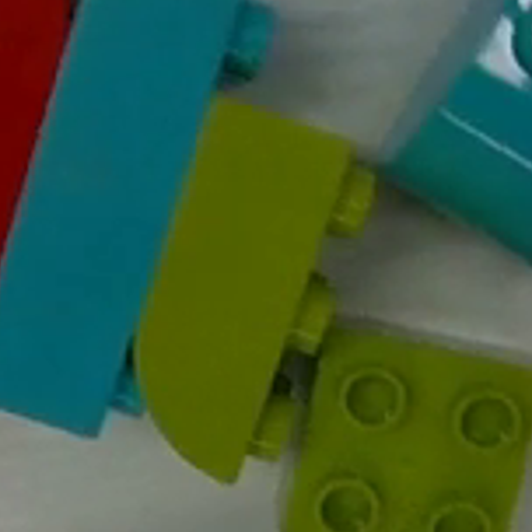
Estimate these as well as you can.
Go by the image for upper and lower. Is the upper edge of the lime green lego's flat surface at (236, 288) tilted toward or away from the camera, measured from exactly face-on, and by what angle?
toward by 6 degrees

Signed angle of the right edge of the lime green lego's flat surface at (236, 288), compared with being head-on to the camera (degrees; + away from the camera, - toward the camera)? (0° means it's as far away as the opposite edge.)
-1

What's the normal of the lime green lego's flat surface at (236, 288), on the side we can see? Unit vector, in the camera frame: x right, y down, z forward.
x=0.00, y=0.09, z=-1.00

